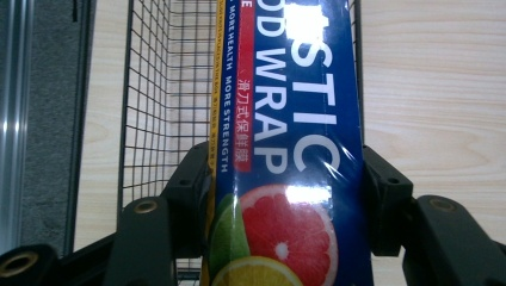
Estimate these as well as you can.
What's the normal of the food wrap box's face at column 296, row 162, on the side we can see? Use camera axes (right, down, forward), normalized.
[0.07, -0.27, -0.96]
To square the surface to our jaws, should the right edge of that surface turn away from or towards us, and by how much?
turn it 4 degrees towards us
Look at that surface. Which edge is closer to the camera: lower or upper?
the lower edge
